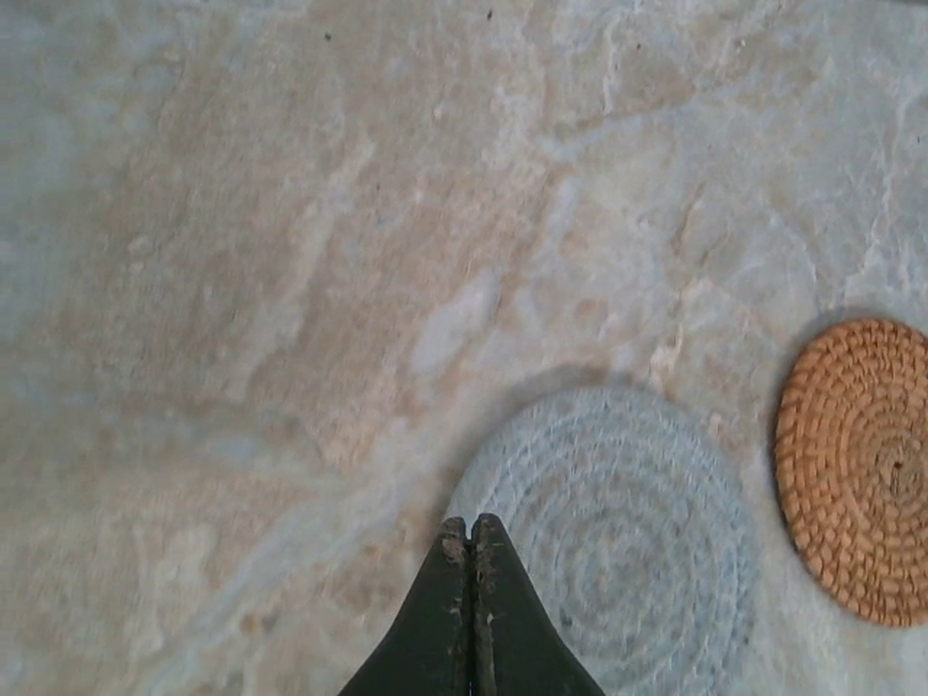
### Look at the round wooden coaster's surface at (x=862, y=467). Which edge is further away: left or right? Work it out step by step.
Normal (right, down, forward): [0.35, -0.14, -0.93]
Result: right

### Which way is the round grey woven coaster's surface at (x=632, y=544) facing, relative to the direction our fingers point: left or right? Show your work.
Normal (right, down, forward): [0.33, -0.14, -0.93]
Fingers: [0.00, -0.46, 0.89]
Result: right

